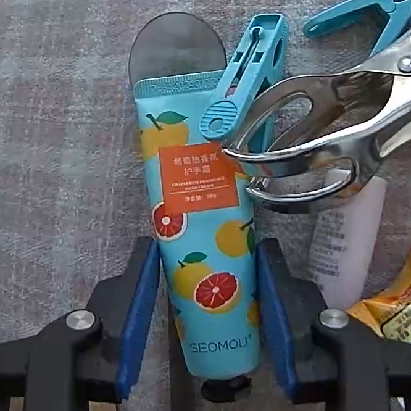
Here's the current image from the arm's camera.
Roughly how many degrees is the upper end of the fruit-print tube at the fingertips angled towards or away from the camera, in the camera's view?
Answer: 0 degrees.
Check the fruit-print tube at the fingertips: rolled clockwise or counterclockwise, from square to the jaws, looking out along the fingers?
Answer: Counterclockwise.
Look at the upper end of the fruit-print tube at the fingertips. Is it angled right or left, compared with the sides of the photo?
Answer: Left.
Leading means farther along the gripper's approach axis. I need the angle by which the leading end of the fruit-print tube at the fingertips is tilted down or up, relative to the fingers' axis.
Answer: Up by 64 degrees.
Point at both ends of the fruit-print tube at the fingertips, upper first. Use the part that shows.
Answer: [160, 76] and [236, 376]
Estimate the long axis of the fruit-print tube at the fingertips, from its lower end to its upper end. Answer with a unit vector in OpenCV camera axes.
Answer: x=-0.25, y=-0.97, z=0.05
